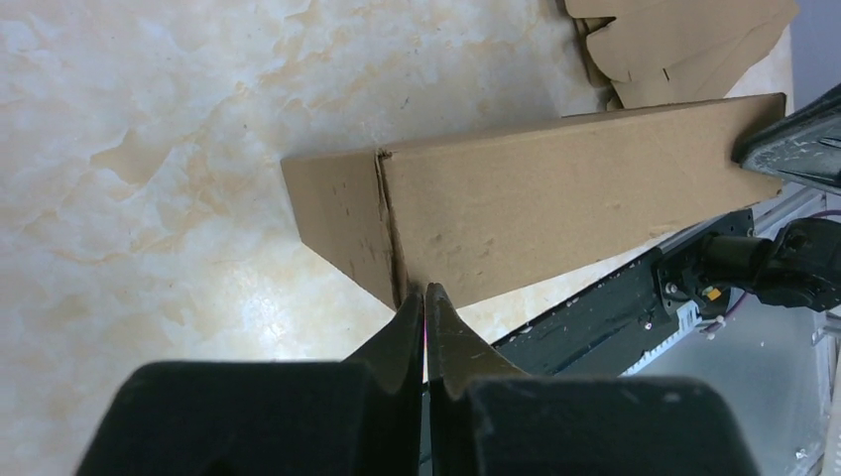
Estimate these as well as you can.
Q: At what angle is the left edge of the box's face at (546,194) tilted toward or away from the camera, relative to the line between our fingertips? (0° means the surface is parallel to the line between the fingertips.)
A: Toward the camera by 26°.
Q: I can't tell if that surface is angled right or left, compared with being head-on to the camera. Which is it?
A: Right.
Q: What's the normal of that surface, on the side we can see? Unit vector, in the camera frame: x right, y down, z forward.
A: (0.43, 0.07, -0.90)
